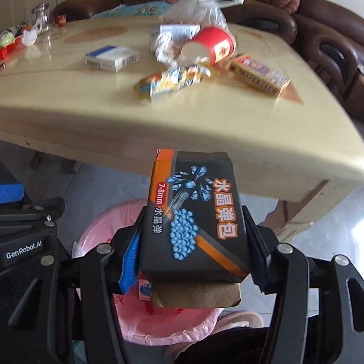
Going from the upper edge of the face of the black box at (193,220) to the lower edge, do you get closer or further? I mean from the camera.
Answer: Closer
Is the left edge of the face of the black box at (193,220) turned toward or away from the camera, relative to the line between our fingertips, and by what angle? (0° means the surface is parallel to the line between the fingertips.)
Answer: 0°
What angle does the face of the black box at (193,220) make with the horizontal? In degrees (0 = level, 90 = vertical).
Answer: 8°
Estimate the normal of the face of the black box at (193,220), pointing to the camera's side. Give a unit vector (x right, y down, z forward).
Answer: (-0.04, -0.65, -0.76)
